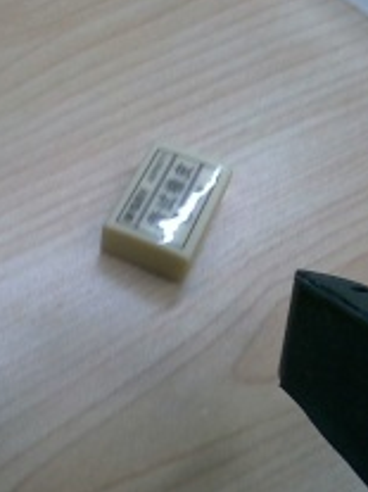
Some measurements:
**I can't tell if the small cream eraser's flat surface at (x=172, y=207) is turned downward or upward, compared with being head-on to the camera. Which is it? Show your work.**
Normal (right, down, forward): (0.20, -0.52, -0.83)
Result: Up.

